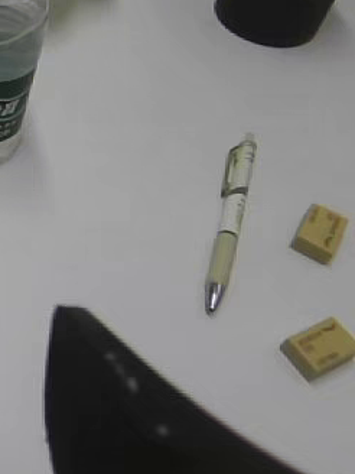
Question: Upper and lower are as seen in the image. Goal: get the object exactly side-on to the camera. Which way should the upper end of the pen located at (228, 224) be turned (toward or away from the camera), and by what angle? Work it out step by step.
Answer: Ends: upper (245, 133); lower (212, 315)
Axis, lower to upper (right, down, forward): (0.17, -0.74, 0.65)
Result: turn it toward the camera by 43 degrees

